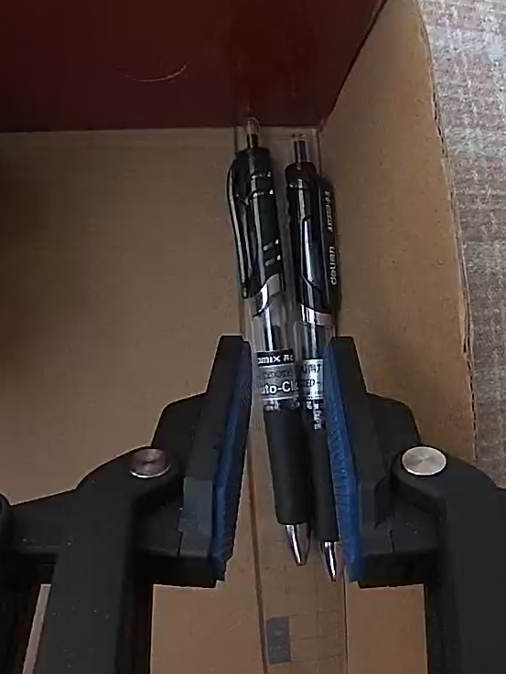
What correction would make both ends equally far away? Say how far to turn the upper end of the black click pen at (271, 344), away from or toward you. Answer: 0°
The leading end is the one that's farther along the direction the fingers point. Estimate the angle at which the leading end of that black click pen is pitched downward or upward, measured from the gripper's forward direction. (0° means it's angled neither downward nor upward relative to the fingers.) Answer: Up by 61°
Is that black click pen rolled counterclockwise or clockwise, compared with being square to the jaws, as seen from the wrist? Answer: CCW
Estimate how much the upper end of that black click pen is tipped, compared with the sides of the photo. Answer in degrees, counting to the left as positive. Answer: 8
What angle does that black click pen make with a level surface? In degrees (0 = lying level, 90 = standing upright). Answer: 1°
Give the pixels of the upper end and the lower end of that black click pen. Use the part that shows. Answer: (242, 121) and (304, 563)
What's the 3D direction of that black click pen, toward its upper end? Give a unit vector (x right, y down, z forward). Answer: x=-0.13, y=-0.99, z=0.02
